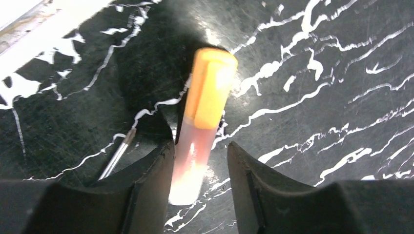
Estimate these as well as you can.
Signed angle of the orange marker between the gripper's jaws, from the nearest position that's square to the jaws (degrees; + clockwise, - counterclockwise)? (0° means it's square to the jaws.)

13

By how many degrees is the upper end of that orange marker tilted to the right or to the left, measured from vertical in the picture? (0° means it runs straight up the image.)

14° right

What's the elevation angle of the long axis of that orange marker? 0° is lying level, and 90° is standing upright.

3°

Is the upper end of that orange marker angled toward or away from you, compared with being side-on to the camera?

toward

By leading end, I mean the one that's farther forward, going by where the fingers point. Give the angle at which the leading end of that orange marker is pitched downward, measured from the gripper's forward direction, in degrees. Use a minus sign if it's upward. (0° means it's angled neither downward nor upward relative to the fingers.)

-70

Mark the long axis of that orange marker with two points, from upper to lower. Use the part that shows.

(218, 49) and (180, 206)

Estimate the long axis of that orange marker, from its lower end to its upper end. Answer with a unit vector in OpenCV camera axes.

[0.22, -0.85, -0.48]

